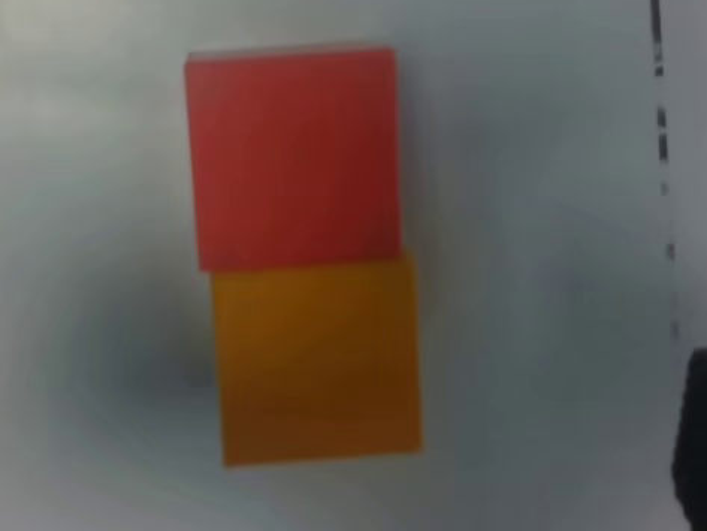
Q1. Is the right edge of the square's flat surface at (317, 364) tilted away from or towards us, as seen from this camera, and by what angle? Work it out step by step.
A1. Normal (right, down, forward): (0.14, 0.15, -0.98)
Result: away by 6°

